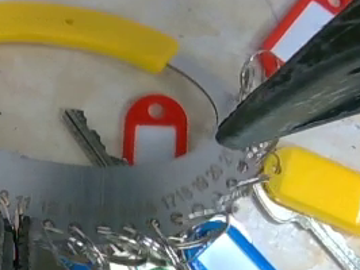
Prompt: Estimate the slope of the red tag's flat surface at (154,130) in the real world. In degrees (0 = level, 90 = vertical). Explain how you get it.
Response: Normal (right, down, forward): (0.27, -0.26, -0.93)
Up: (0.29, -0.26, -0.92)
Result: 1°

